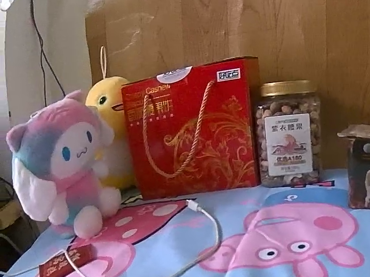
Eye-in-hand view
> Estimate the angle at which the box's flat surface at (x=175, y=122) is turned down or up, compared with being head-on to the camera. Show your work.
Normal (right, down, forward): [-0.34, 0.24, -0.91]
Result: 12° down
